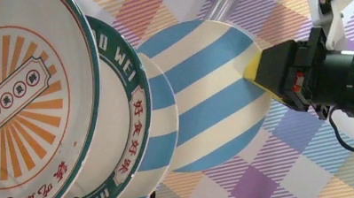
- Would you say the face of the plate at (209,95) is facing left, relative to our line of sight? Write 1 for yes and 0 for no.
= 1
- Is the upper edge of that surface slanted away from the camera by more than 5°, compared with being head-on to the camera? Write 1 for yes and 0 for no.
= 1
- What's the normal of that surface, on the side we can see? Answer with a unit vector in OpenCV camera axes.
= [-0.29, -0.42, -0.86]
